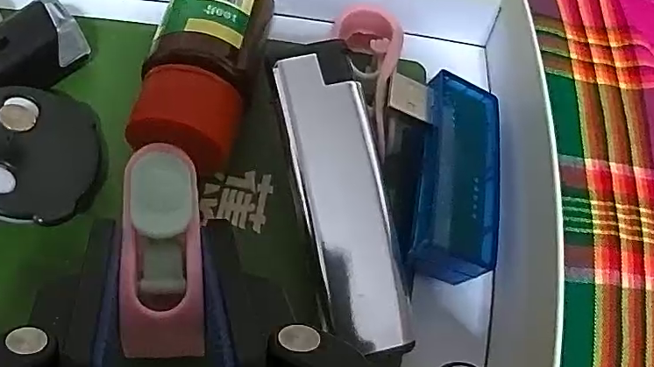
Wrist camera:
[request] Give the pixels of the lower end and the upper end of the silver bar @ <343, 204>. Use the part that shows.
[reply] <375, 357> and <302, 53>
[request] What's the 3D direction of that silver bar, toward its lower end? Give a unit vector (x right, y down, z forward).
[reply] x=0.25, y=0.96, z=-0.15
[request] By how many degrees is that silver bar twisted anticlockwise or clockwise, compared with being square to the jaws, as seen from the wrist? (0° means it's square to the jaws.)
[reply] anticlockwise by 12 degrees
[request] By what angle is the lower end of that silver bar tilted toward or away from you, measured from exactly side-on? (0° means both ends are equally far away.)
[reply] toward me by 7 degrees
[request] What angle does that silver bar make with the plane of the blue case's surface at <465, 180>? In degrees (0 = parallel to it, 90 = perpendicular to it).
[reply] 10 degrees
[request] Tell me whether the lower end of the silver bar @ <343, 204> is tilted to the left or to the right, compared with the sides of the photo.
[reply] to the right
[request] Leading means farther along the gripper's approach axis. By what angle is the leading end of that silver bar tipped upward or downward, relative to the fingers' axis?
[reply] upward by 53 degrees
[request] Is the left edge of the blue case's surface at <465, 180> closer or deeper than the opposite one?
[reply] closer
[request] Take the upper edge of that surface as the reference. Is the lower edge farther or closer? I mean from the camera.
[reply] closer
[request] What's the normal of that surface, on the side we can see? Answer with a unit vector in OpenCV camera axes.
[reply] x=0.31, y=-0.40, z=-0.86
